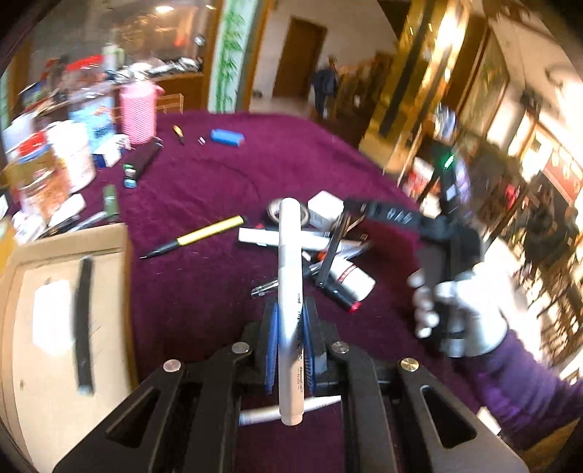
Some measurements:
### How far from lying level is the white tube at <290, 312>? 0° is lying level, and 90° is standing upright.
22 degrees

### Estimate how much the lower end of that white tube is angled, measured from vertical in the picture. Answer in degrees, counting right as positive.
0

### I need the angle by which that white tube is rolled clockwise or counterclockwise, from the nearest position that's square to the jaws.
0 degrees

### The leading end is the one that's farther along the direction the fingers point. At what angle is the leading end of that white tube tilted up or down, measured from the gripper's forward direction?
up by 54 degrees

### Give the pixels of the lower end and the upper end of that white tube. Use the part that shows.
<290, 425> and <290, 198>

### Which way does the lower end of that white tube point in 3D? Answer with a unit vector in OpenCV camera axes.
(0.00, 0.92, -0.39)

